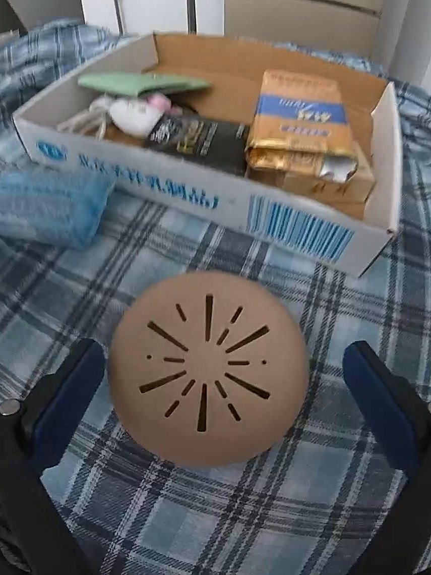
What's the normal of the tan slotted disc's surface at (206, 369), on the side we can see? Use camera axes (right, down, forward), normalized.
[-0.02, -0.44, -0.90]
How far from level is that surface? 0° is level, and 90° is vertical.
2°
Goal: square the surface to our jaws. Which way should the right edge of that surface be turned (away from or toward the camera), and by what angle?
turn it away from the camera by 1°
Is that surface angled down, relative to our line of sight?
no
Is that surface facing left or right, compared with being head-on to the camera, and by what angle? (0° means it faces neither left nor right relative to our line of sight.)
left by 3°
